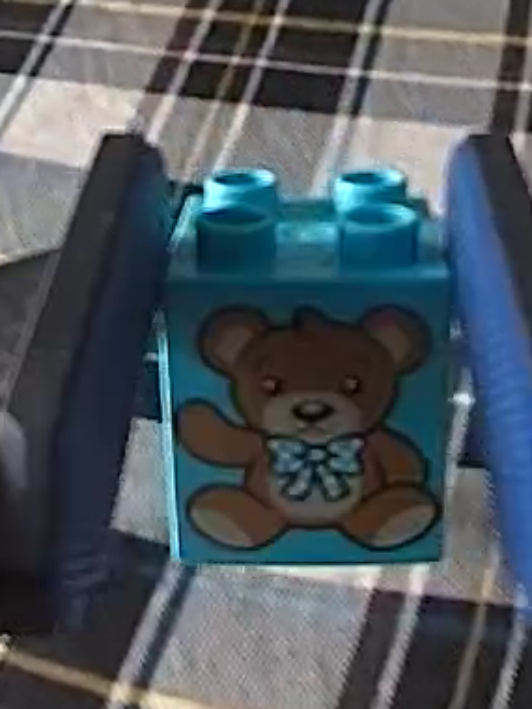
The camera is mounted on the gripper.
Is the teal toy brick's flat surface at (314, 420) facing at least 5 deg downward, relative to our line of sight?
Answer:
yes
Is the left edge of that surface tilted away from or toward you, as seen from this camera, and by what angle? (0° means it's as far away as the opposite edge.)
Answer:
away by 2 deg
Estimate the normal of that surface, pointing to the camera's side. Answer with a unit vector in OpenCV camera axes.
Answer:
[-0.07, 0.45, -0.89]
